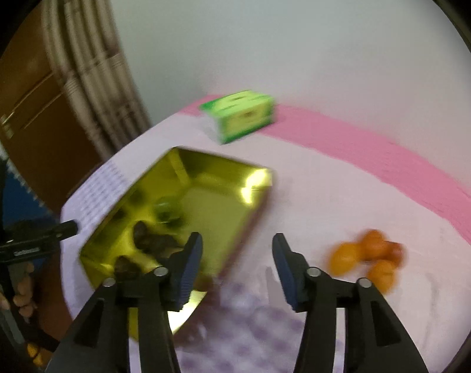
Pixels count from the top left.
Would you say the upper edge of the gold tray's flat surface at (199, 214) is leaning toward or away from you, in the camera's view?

Away

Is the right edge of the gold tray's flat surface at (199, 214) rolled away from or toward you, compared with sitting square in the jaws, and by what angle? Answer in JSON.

{"direction": "toward", "degrees": 8}

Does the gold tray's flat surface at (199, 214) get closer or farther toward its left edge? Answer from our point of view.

Farther

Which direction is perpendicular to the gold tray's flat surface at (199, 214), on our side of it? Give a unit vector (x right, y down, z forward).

x=-0.13, y=-0.66, z=-0.74

